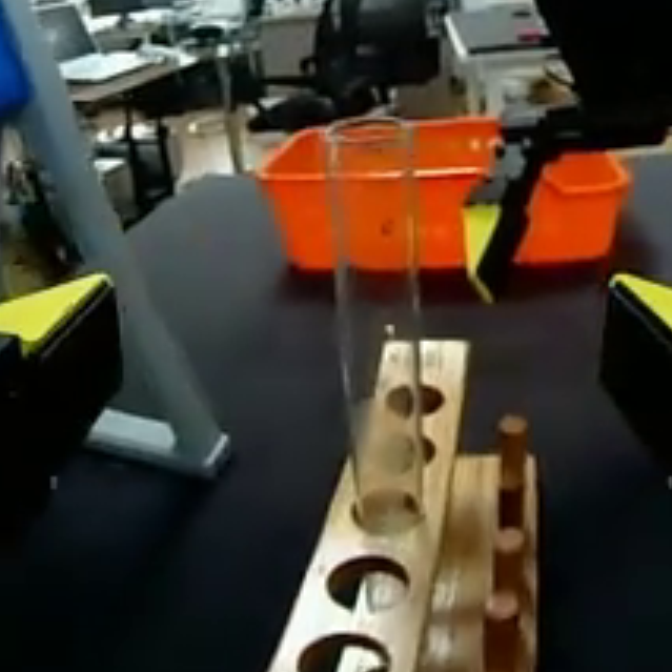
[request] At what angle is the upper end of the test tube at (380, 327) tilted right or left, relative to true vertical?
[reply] Right by 1°
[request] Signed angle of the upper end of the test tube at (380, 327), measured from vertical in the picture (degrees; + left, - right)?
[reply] 5
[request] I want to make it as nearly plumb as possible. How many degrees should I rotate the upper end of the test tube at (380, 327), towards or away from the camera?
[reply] Turn it away from the camera by 1°
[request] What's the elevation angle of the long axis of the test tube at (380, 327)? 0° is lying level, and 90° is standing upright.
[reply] 89°
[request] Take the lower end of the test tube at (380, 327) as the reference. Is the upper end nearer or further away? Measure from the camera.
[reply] Nearer
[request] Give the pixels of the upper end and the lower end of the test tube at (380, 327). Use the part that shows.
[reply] (363, 118) and (397, 534)
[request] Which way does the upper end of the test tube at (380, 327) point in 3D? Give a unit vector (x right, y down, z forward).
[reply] (-0.09, -0.84, -0.53)
